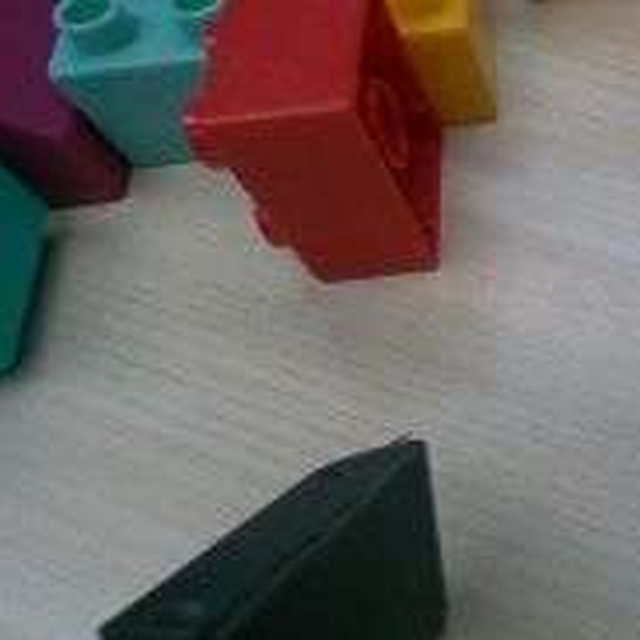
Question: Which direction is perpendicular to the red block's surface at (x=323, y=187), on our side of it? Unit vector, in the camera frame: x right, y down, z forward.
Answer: [-0.07, 0.81, -0.59]

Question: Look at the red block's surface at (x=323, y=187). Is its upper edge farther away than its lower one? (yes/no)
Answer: No

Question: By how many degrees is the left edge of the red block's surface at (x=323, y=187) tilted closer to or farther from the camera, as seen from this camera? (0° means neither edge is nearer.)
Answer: Farther from the camera by 7°

